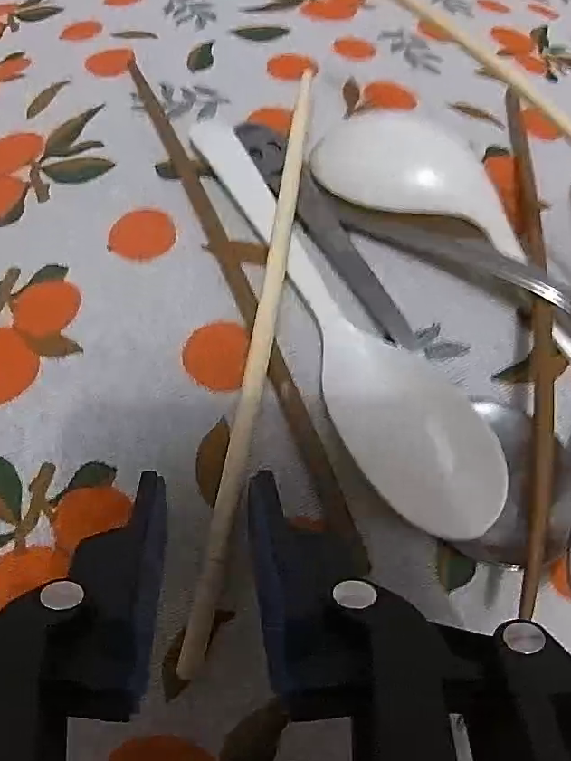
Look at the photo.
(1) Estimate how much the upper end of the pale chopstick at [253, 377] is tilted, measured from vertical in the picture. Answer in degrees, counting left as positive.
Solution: -11
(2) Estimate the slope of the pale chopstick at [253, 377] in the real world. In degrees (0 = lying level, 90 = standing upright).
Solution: 2°
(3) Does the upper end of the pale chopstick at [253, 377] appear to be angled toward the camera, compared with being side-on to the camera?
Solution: no
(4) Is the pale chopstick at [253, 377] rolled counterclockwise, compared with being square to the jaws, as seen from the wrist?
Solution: no
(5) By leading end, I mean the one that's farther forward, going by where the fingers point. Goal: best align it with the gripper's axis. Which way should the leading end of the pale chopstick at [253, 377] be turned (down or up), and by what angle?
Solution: turn it down by 50°
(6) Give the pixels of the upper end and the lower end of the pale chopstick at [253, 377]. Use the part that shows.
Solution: [309, 71] and [187, 680]
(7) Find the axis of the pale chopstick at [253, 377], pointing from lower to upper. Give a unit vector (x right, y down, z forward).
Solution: [0.16, -0.91, 0.39]
